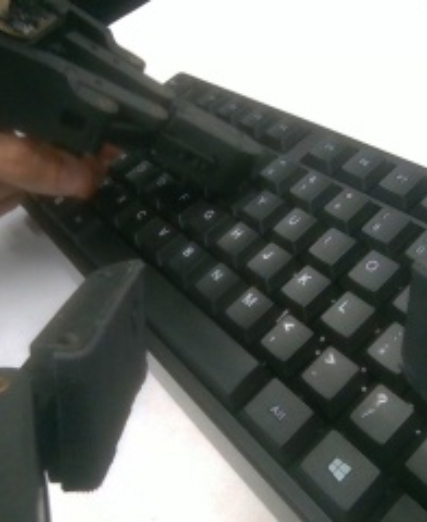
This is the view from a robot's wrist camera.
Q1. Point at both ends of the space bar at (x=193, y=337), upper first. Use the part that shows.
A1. (x=139, y=279) and (x=248, y=395)

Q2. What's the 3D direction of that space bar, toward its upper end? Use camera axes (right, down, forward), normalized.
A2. [-0.57, -0.48, 0.67]

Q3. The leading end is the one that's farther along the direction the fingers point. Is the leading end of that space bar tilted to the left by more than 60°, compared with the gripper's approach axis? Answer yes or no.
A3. No

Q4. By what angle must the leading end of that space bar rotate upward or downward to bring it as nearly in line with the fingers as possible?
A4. Turn it down by 18°

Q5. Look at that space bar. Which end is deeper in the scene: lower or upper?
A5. Upper

